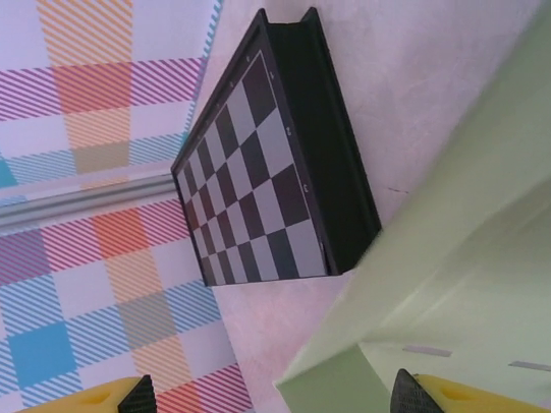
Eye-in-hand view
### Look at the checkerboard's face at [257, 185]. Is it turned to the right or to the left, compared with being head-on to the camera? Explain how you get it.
Normal (right, down, forward): (-0.87, 0.22, -0.44)
Result: left

